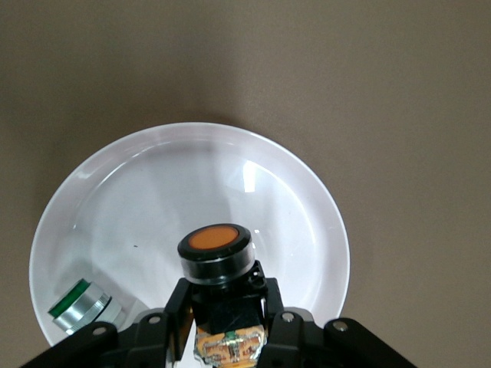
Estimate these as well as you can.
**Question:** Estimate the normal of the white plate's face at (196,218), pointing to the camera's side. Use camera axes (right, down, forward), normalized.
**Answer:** [0.11, 0.21, -0.97]

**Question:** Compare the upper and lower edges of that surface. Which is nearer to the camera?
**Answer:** The upper edge

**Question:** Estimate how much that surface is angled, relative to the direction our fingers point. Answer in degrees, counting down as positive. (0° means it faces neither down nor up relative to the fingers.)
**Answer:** 6

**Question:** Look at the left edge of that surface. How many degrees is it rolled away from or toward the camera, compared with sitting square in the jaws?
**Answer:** 6° toward the camera

